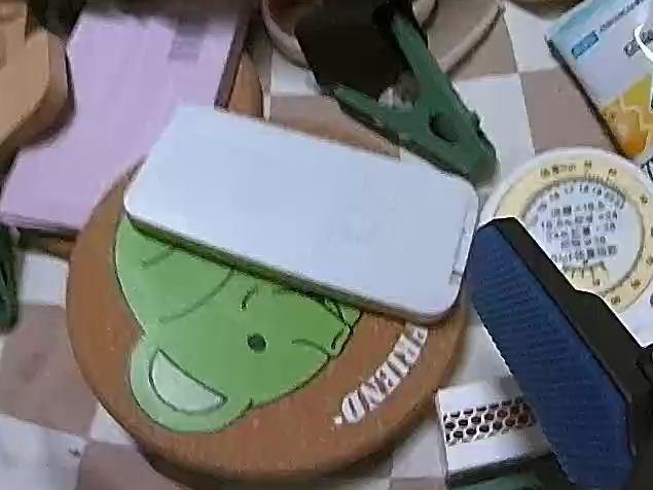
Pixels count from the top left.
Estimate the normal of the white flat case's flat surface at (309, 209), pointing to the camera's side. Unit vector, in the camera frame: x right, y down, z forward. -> (0.06, -0.41, -0.91)
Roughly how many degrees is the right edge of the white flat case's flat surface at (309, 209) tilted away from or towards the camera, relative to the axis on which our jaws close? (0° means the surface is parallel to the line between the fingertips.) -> towards the camera by 6°
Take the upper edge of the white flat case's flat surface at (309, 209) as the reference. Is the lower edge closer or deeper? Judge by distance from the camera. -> closer
